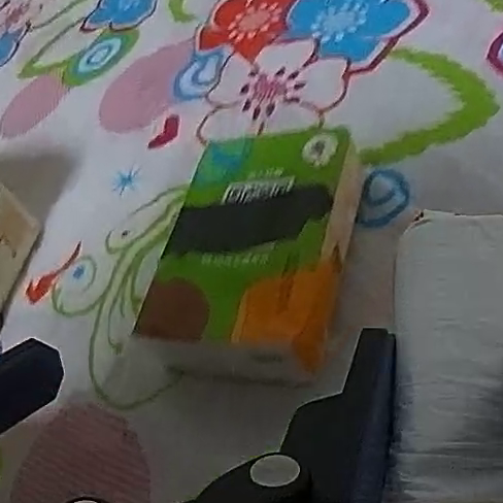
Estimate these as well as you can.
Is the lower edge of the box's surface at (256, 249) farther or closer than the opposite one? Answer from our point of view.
Closer
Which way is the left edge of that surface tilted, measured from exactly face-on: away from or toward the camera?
Away
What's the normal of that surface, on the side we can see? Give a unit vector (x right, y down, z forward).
x=-0.46, y=-0.53, z=-0.71
